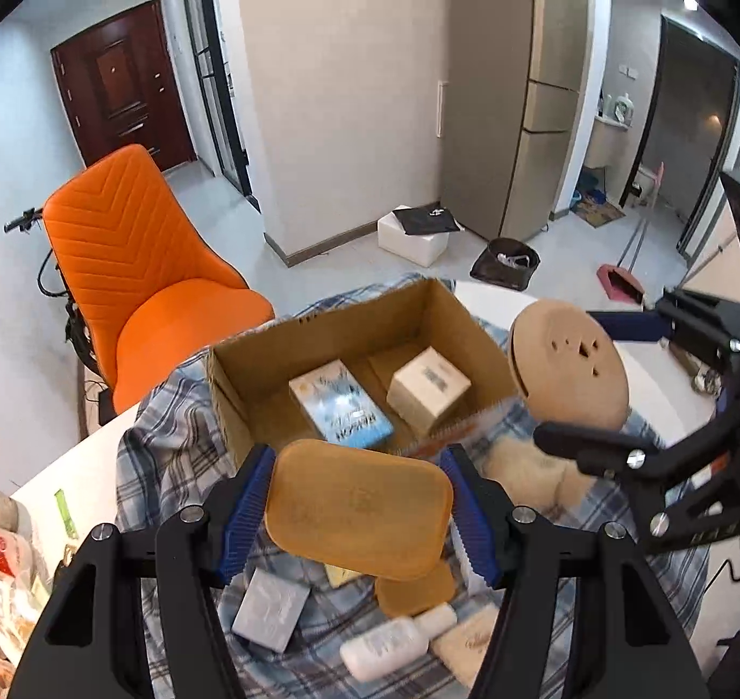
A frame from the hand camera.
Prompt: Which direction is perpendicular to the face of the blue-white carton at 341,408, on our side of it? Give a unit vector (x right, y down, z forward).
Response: (0.14, -0.64, -0.75)

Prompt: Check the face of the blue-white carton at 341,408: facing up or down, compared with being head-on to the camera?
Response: up

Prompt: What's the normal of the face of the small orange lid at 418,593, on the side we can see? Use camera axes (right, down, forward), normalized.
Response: (0.07, -0.55, -0.83)

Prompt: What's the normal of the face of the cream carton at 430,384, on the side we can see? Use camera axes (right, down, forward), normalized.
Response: (0.08, -0.59, -0.80)

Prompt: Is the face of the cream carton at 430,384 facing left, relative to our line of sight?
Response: nope

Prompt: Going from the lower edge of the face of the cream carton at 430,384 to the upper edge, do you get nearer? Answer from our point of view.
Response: nope

